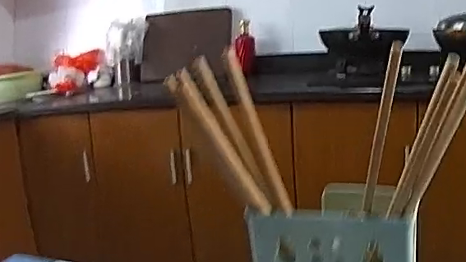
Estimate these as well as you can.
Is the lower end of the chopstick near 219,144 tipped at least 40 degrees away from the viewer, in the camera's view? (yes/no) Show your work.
Ends: lower 264,215; upper 177,71
Axis, upper to lower (right, down, forward): x=0.50, y=0.82, z=0.29
Result: No

